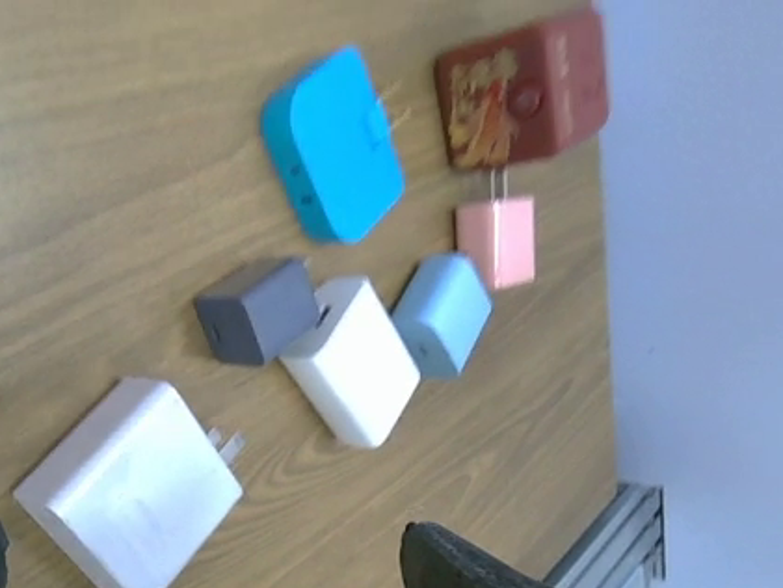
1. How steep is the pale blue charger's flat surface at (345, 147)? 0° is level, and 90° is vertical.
1°
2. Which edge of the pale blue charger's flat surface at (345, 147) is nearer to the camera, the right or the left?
Left
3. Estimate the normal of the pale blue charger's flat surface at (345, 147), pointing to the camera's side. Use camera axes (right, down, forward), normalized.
x=0.80, y=-0.02, z=-0.60
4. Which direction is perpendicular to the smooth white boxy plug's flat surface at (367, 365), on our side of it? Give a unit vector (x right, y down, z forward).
x=0.80, y=-0.02, z=-0.60
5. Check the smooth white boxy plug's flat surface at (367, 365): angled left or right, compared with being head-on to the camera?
Right
